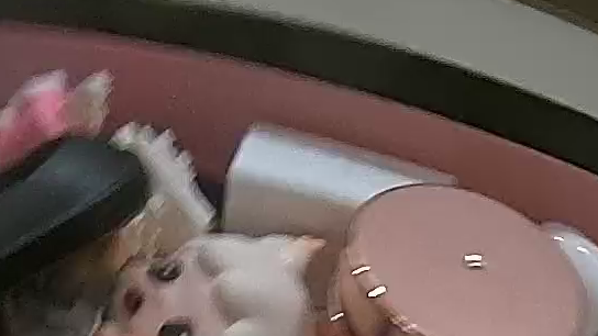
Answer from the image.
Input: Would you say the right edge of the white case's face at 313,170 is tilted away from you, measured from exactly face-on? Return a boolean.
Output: true
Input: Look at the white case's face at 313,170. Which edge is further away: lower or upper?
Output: upper
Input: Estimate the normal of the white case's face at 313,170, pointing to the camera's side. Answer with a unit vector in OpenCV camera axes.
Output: x=0.13, y=-0.74, z=-0.66
